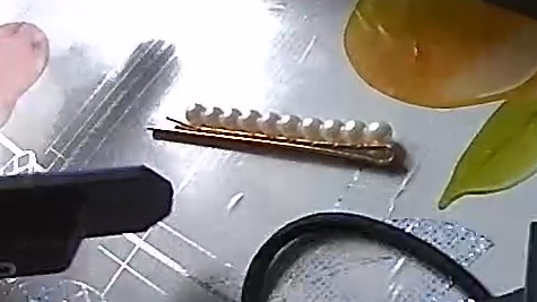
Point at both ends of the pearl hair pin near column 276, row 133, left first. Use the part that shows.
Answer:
column 150, row 120 and column 403, row 144
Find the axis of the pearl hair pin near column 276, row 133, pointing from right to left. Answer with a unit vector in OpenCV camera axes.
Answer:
x=-0.88, y=-0.08, z=0.46
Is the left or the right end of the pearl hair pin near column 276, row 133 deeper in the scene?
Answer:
The left end
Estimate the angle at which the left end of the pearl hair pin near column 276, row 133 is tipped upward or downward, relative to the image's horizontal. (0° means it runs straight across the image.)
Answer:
5 degrees upward
